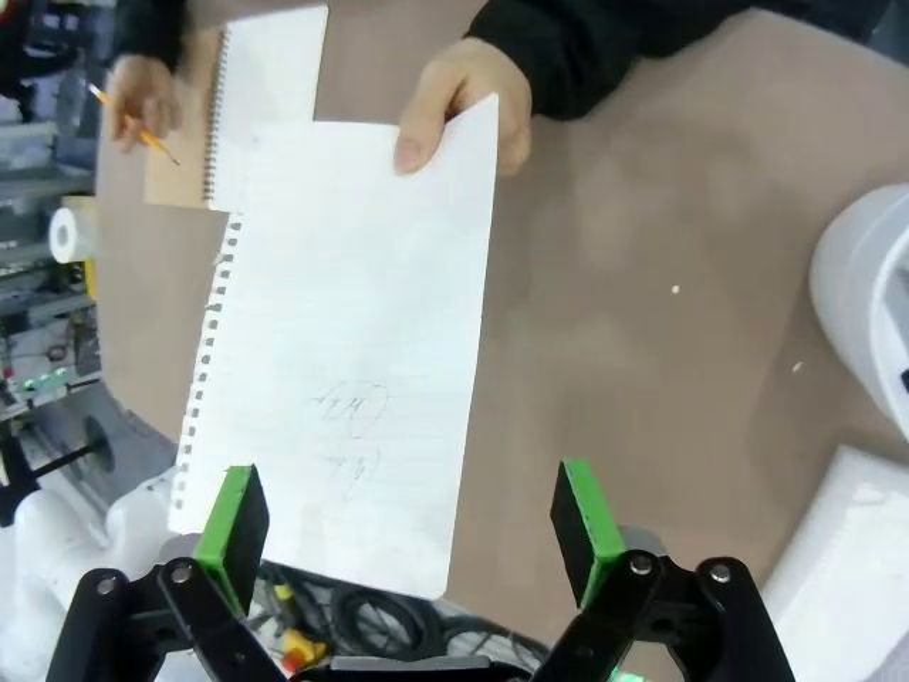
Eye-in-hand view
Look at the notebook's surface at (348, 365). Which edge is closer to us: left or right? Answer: Right.
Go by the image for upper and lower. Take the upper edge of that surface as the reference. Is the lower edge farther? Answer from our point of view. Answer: No.
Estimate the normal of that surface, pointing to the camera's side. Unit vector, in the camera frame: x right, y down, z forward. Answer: (-0.18, -0.34, -0.92)
